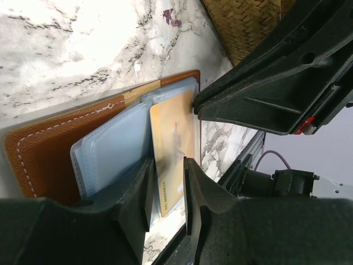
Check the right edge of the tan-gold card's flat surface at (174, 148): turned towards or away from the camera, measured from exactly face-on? away
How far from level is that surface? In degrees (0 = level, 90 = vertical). 3°
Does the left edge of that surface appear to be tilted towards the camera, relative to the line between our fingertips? yep
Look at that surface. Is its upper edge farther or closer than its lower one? closer
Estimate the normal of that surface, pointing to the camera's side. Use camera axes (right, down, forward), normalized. (0.85, 0.16, -0.50)
